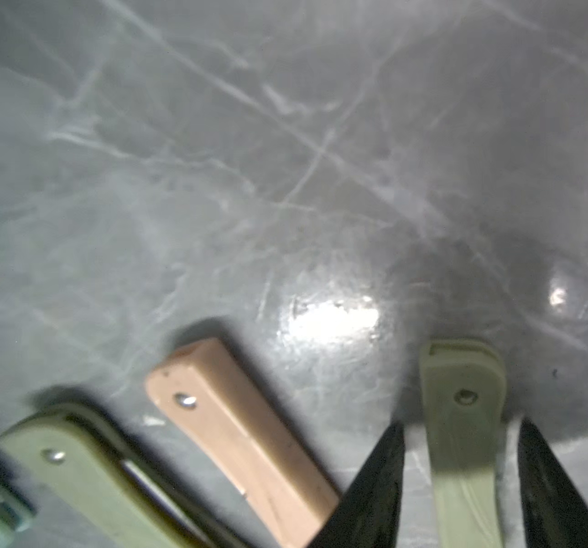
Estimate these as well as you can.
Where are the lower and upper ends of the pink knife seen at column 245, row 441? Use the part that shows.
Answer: column 319, row 532 and column 170, row 349
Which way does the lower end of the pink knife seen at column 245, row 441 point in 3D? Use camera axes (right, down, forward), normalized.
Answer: [0.48, 0.86, 0.18]
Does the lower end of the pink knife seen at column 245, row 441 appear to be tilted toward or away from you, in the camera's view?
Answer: Away.
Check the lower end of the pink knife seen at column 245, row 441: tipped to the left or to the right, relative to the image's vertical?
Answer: Right.
